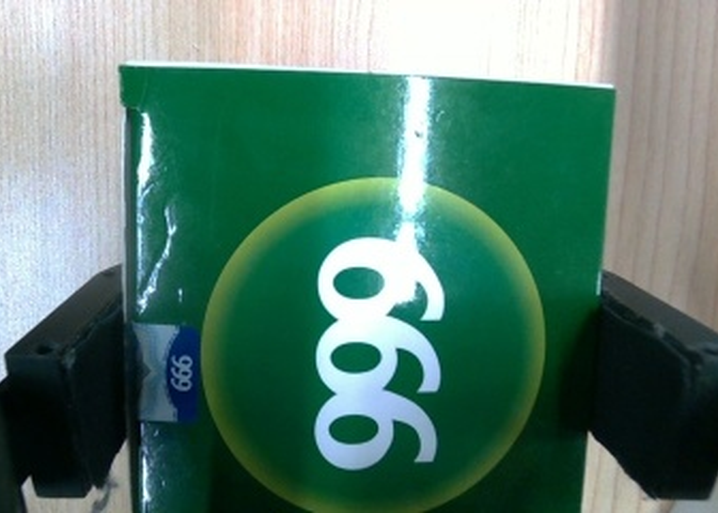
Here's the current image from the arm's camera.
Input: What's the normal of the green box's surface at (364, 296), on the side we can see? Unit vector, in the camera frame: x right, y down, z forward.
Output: (0.16, 0.09, -0.98)
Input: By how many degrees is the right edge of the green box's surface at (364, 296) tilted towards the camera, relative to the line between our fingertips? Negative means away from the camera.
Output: -3
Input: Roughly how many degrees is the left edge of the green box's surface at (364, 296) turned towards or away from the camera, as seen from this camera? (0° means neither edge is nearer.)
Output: 10° towards the camera.
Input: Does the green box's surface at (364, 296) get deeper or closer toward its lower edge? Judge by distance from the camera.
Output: Deeper.
